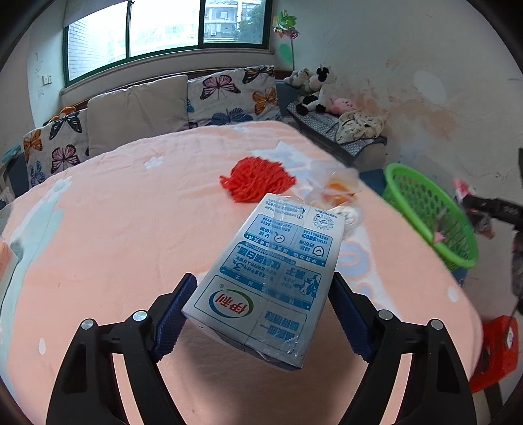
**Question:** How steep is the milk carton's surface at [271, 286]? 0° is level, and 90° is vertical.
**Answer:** 2°

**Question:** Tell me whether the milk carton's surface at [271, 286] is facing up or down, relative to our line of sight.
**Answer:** up

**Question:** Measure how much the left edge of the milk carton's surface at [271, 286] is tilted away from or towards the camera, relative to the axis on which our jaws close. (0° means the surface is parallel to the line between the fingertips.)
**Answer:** towards by 2°

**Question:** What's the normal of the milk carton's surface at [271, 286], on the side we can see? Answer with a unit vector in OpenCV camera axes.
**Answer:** x=0.05, y=-0.71, z=-0.70

